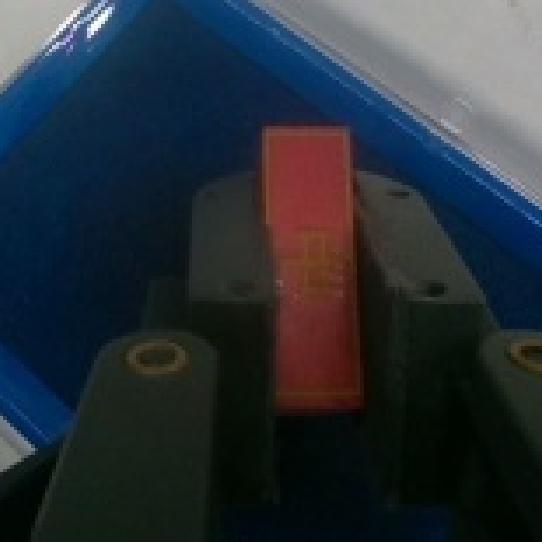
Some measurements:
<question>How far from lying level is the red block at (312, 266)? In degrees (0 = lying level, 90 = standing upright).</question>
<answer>3 deg</answer>
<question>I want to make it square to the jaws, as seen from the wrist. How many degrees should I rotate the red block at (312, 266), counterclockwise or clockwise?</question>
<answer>Turn it clockwise by 5 deg</answer>
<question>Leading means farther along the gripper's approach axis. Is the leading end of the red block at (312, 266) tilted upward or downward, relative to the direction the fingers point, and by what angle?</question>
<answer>Upward by 52 deg</answer>
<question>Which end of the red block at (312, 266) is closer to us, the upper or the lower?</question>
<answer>The lower end</answer>
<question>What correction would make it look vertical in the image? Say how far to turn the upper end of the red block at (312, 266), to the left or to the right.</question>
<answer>Turn it to the right by 6 deg</answer>
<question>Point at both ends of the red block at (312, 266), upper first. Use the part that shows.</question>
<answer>(297, 125) and (327, 411)</answer>
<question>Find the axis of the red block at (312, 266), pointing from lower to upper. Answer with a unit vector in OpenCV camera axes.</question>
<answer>[-0.08, -0.97, 0.25]</answer>
